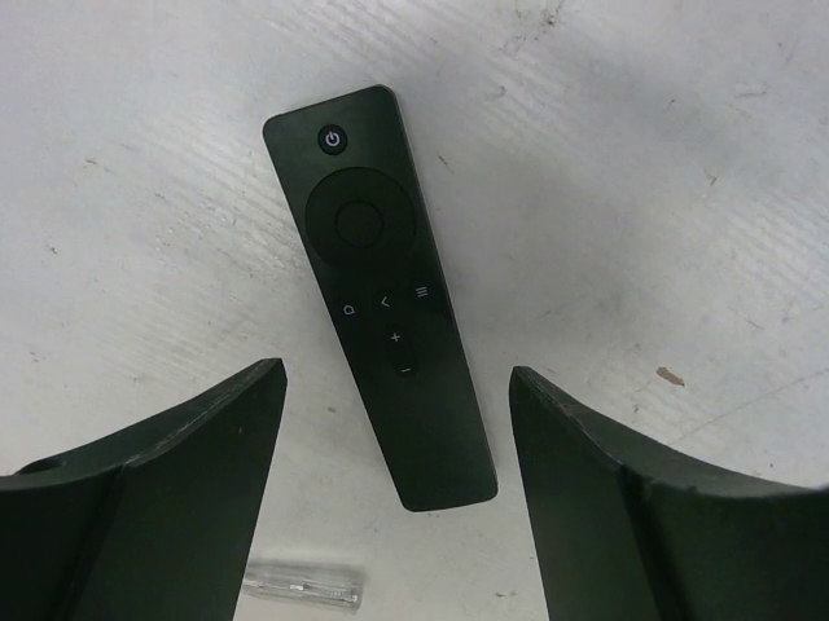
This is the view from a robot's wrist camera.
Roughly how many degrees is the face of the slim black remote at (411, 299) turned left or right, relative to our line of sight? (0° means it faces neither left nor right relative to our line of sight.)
Left by 2°

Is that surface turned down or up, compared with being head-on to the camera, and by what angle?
Down by 23°

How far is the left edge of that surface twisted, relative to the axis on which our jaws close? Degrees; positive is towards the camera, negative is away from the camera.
-1

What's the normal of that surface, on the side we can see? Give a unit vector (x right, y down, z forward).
(-0.02, 0.42, -0.91)

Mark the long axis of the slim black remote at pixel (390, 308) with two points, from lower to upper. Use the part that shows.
(456, 510) and (324, 102)

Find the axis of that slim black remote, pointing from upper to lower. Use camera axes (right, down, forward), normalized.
(0.27, 0.88, 0.39)

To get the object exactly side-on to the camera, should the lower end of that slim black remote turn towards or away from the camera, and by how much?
Turn it towards the camera by 26°

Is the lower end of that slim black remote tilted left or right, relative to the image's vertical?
Right

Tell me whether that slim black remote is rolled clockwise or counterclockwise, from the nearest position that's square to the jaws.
Counterclockwise

